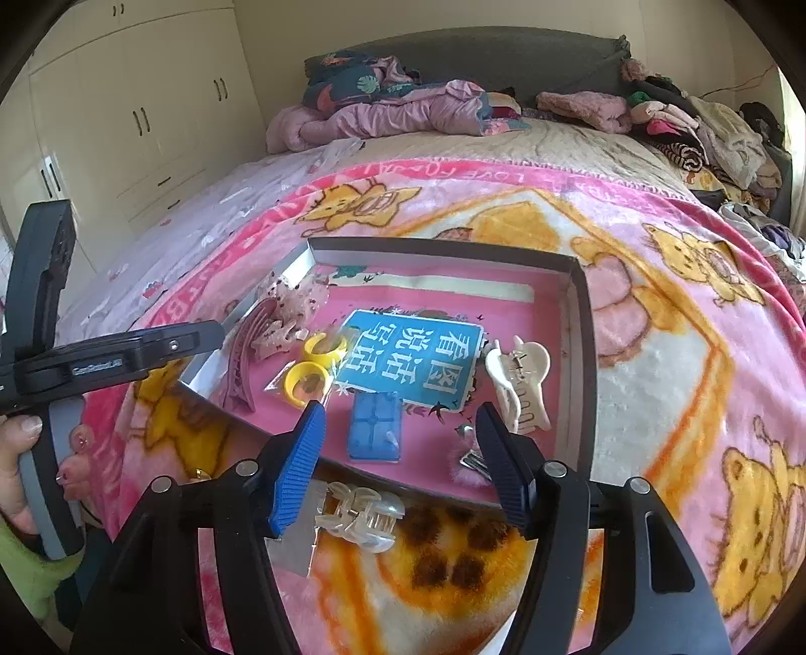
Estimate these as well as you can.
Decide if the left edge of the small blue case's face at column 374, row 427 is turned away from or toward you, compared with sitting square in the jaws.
away
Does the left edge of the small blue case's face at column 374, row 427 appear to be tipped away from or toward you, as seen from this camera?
away
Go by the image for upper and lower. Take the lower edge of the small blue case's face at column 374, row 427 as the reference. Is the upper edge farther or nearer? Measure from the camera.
farther
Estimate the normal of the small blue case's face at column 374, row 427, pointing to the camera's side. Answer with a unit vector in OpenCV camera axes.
x=-0.15, y=-0.68, z=-0.72
